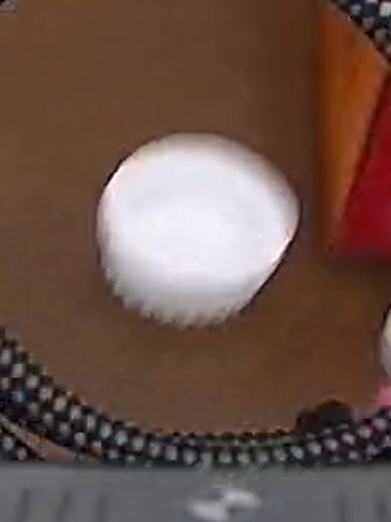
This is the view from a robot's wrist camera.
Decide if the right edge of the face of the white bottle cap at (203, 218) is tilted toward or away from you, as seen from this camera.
away
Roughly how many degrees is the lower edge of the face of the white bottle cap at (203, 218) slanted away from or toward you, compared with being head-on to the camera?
36° toward
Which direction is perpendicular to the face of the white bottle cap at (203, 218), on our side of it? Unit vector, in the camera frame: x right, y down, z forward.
x=0.16, y=-0.55, z=-0.82
